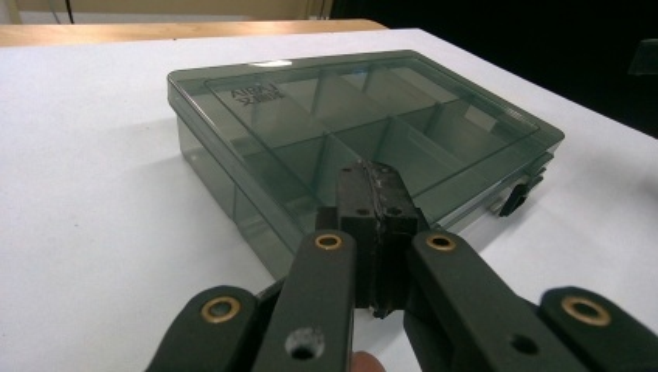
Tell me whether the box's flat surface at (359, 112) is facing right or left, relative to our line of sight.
Right.
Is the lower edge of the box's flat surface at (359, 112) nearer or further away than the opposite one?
Nearer.
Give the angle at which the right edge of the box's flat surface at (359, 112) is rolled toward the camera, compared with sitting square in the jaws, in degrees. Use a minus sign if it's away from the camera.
-11
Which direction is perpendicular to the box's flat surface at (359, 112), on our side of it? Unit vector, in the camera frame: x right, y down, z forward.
x=0.19, y=-0.77, z=-0.60
